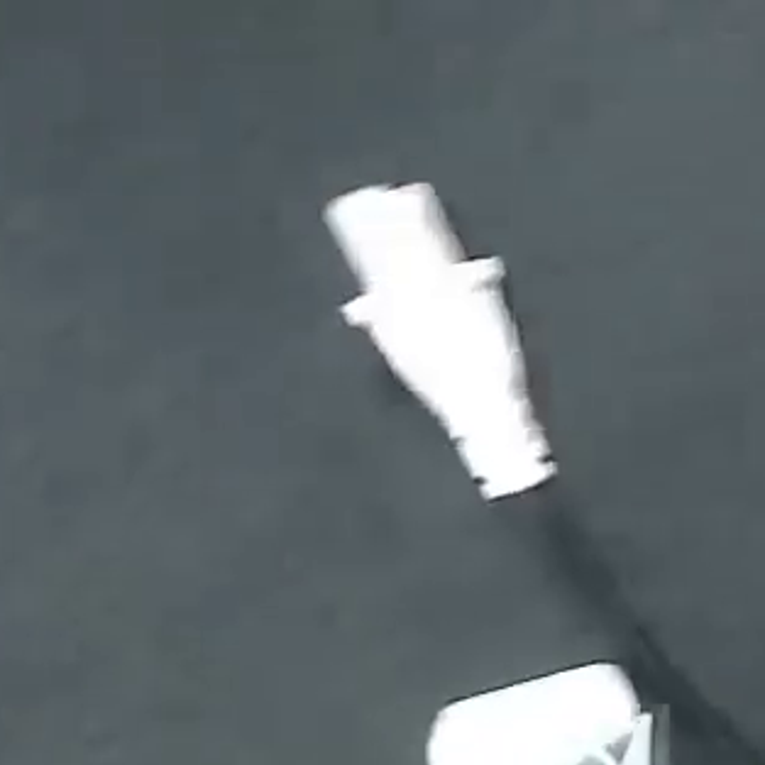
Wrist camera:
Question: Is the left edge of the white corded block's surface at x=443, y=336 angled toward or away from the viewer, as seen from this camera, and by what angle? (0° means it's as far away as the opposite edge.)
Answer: Away from the viewer by 5°

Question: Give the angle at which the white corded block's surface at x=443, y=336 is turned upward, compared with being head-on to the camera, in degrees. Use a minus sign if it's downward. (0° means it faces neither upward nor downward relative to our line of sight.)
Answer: 8

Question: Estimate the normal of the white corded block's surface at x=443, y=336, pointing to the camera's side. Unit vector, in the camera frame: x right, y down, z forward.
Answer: x=-0.14, y=-0.10, z=-0.98

